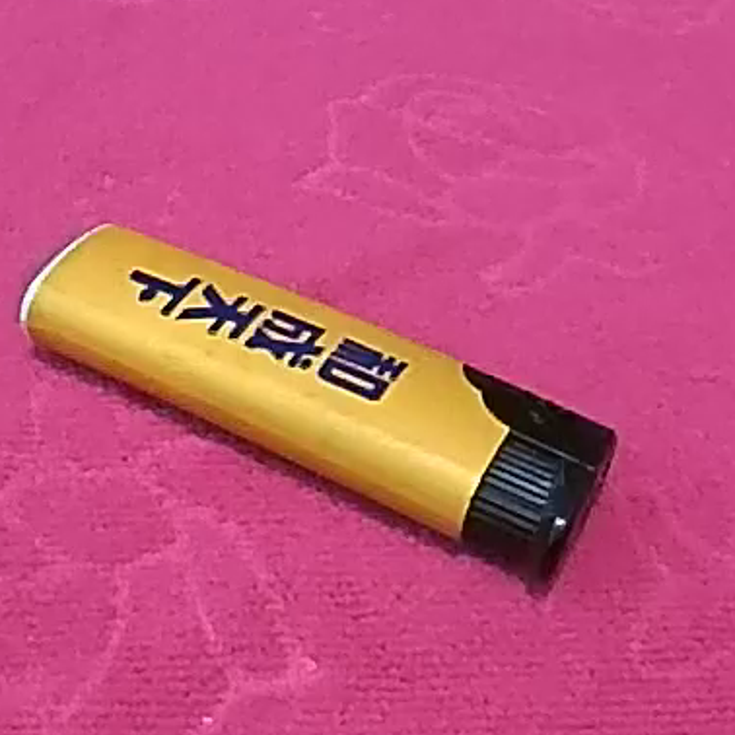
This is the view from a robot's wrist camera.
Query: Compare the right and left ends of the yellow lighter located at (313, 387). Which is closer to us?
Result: Right
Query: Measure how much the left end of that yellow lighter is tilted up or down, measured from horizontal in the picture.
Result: 24° up
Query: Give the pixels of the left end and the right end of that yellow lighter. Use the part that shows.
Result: (37, 267) and (585, 517)
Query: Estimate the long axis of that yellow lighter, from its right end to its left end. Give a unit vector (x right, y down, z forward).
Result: [-0.87, -0.39, 0.30]
